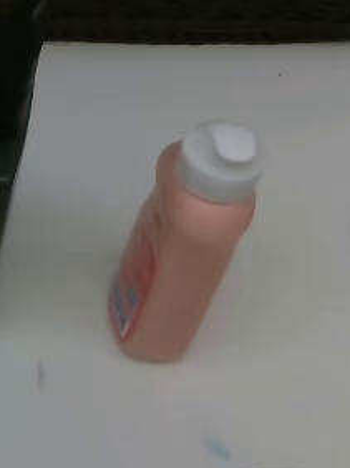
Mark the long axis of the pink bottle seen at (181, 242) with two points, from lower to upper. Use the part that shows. (136, 357) and (228, 123)
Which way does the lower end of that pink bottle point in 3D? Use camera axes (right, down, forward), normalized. [-0.26, 0.72, 0.64]
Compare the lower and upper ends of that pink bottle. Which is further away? The lower end.
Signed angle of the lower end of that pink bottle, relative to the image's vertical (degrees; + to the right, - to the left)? -21
